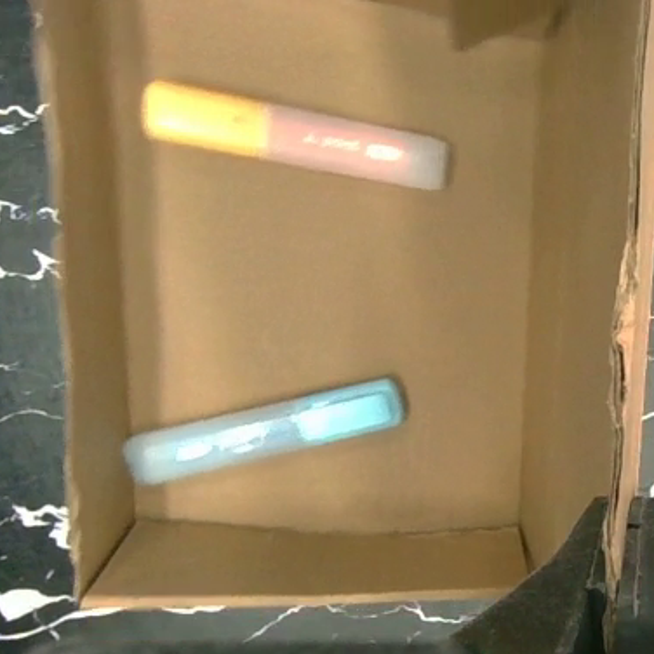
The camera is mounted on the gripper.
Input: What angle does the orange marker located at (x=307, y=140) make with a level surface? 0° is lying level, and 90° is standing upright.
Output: 0 degrees
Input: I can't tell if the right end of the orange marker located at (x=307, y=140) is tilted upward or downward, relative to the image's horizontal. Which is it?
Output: down
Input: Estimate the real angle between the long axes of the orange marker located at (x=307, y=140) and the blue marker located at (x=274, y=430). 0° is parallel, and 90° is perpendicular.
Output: 20 degrees
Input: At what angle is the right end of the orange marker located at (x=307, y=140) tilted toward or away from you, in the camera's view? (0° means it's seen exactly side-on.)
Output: toward by 9 degrees
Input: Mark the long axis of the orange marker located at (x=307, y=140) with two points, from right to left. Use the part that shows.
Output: (x=447, y=169) and (x=143, y=107)
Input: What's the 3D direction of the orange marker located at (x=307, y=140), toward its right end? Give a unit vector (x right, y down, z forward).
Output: x=0.99, y=0.12, z=-0.11
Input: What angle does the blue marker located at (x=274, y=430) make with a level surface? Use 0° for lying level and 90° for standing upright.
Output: 1 degree
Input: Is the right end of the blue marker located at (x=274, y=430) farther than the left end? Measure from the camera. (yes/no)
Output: no
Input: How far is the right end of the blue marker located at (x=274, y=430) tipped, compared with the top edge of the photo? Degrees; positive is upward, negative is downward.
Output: 13
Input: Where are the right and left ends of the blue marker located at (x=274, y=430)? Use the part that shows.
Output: (x=402, y=401) and (x=127, y=464)
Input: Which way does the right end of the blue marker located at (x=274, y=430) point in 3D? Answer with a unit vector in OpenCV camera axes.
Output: x=0.96, y=-0.23, z=-0.13
